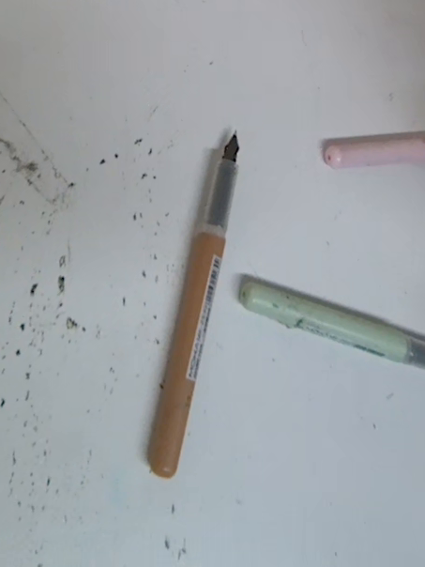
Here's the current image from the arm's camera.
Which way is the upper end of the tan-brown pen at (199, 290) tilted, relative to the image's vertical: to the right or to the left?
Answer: right
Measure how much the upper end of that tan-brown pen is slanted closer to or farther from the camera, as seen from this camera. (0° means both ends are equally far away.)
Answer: farther by 9 deg
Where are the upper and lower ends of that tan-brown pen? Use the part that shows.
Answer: (233, 135) and (158, 475)
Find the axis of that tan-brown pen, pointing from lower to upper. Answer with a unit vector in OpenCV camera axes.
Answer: x=0.25, y=-0.96, z=0.16
